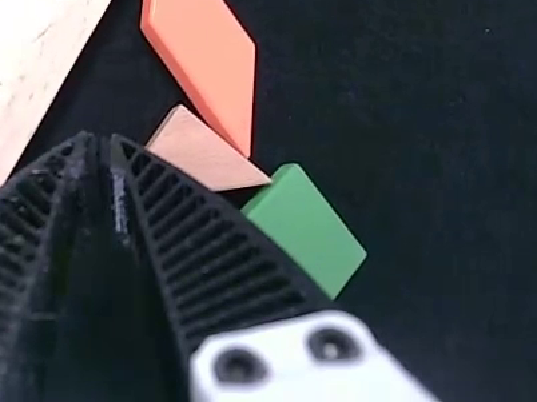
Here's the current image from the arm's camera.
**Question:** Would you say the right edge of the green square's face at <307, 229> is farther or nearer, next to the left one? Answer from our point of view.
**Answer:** farther

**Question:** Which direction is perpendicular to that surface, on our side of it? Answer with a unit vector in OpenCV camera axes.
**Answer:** x=0.52, y=-0.06, z=-0.85

